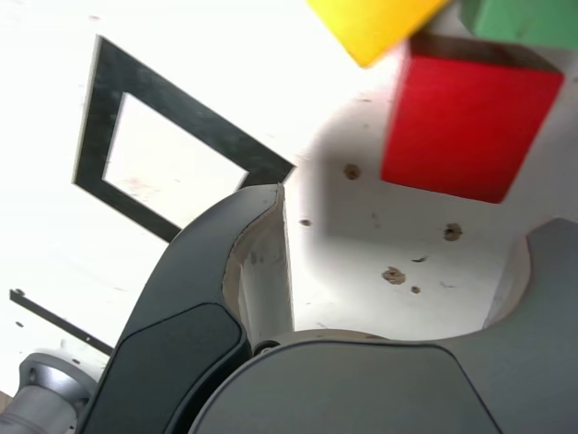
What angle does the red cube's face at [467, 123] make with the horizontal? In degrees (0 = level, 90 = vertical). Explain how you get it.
Normal (right, down, forward): (-0.24, 0.55, -0.80)
Up: (-0.25, 0.55, -0.79)
Result: 1°

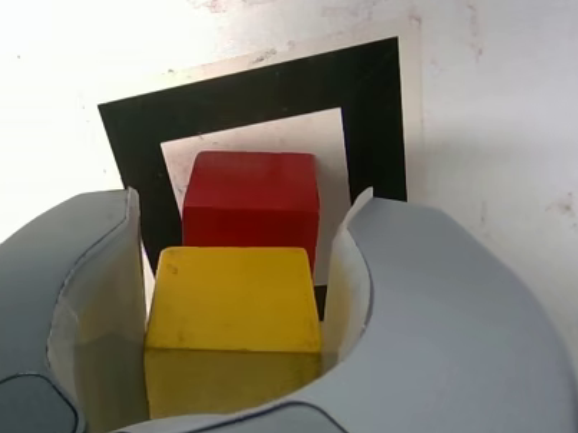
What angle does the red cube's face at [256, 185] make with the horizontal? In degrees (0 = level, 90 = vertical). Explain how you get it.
Normal (right, down, forward): (0.07, -0.86, -0.51)
Up: (0.03, 0.50, -0.87)
Result: 89°

